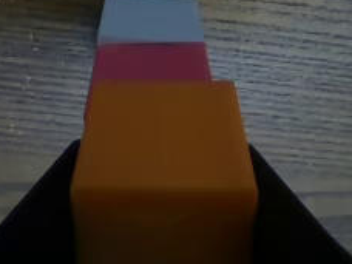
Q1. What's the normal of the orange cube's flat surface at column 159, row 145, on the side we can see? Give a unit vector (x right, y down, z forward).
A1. (0.05, -0.70, -0.71)

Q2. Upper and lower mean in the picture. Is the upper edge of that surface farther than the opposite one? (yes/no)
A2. yes

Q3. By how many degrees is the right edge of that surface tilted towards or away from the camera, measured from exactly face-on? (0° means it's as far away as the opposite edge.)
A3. away by 3°

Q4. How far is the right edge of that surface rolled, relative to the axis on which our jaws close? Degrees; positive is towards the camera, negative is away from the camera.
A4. -3

